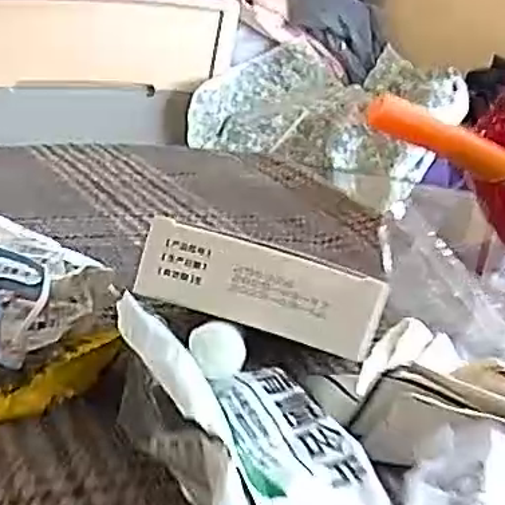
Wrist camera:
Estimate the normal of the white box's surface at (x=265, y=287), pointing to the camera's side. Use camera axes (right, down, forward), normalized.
(-0.10, -0.09, -0.99)

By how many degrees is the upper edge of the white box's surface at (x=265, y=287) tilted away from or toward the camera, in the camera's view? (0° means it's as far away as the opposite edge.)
3° away

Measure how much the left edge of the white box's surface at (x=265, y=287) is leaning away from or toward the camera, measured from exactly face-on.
5° away

